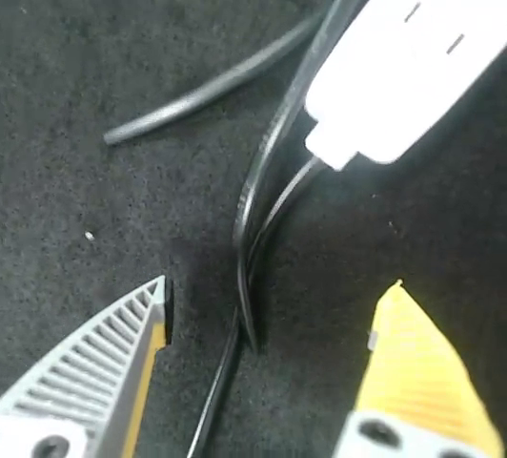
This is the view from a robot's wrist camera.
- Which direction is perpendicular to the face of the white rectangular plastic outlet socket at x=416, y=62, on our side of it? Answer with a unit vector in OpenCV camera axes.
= (-0.04, 0.25, -0.97)
